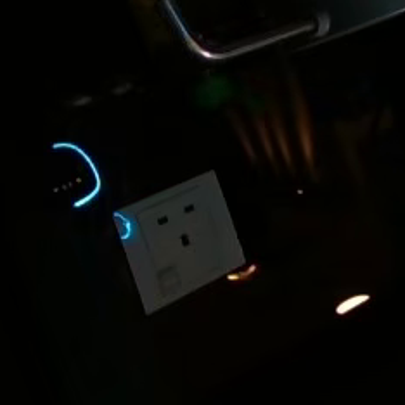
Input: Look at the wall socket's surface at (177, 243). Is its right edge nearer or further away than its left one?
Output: Further away
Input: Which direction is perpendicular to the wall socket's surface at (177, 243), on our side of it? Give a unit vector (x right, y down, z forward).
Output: [0.28, 0.06, -0.96]
